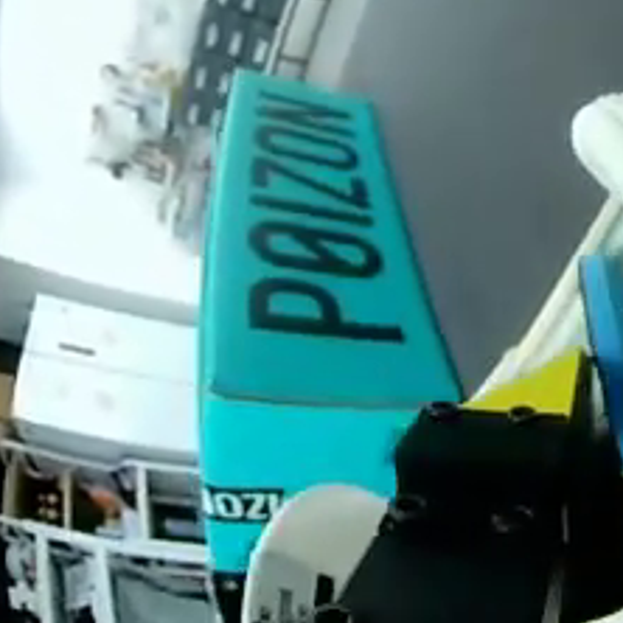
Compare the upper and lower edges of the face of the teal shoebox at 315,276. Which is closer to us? Lower.
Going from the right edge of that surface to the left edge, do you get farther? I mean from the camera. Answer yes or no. No.
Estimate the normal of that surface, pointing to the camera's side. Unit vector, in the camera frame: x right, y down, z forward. (0.20, -0.67, -0.71)
